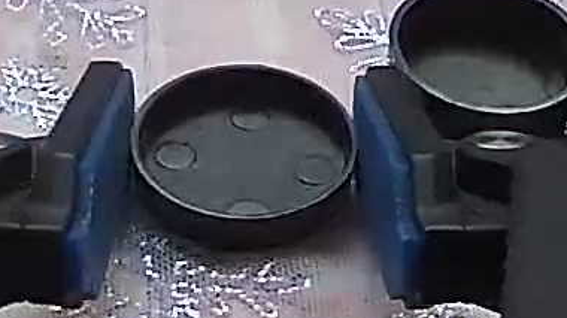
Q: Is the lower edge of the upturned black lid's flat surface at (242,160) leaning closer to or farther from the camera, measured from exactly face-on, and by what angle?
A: closer by 36°
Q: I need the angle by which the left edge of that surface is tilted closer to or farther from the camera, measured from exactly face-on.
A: closer by 3°
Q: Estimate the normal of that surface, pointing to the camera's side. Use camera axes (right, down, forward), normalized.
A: [0.06, -0.59, -0.81]
